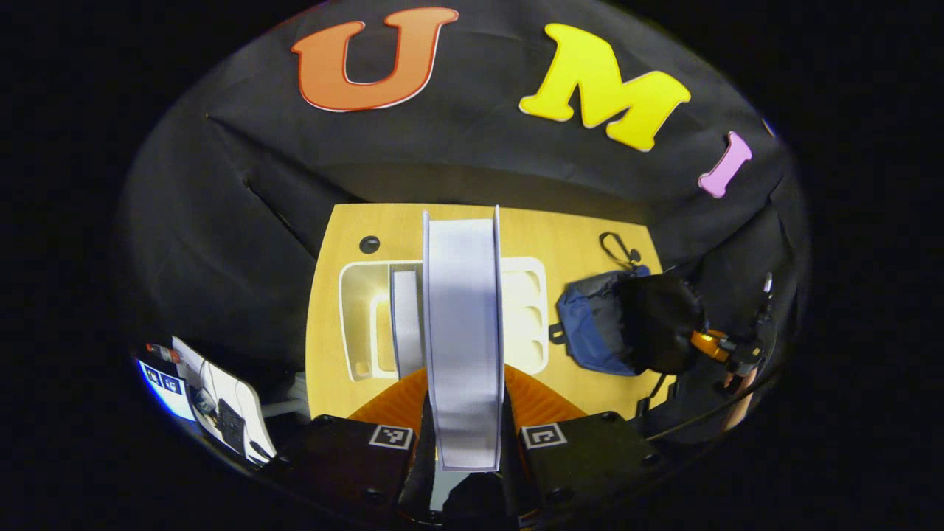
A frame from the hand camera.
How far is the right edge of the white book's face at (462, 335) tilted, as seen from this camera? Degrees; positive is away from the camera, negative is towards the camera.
0
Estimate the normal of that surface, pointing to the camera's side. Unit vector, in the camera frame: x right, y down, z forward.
x=0.04, y=-0.18, z=-0.98
